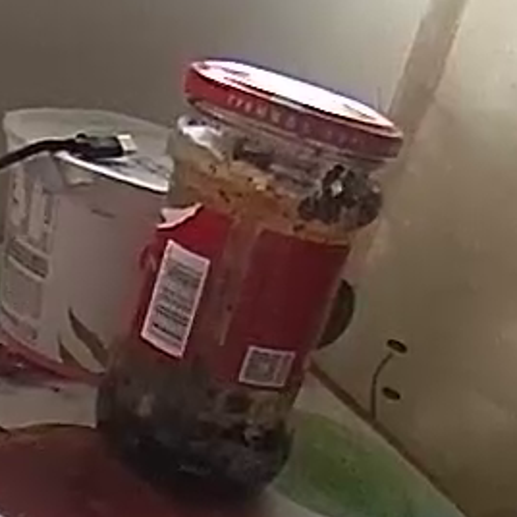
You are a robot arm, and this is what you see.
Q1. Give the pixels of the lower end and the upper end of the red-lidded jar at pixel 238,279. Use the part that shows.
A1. 174,481 and 299,80

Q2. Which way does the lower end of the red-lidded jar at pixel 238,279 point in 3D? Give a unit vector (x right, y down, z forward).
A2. (-0.30, 0.92, 0.23)

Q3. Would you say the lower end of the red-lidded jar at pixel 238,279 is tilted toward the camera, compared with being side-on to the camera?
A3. No

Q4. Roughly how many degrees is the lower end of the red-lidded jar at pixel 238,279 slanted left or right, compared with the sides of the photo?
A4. Left by 17°

